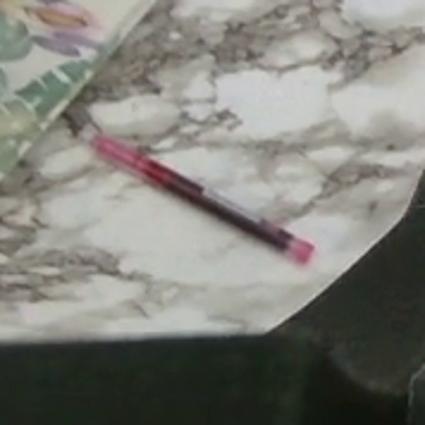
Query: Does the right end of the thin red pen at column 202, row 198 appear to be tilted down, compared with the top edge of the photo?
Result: yes
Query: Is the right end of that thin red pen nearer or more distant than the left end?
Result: nearer
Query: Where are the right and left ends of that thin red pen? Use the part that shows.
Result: column 312, row 255 and column 87, row 137
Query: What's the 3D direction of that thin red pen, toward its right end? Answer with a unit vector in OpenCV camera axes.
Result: (0.86, 0.48, -0.18)
